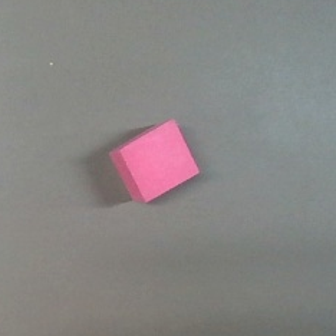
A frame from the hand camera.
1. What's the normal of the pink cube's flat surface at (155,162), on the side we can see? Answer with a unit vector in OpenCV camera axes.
[0.26, 0.00, -0.96]
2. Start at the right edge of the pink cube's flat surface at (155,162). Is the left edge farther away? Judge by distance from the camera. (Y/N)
N
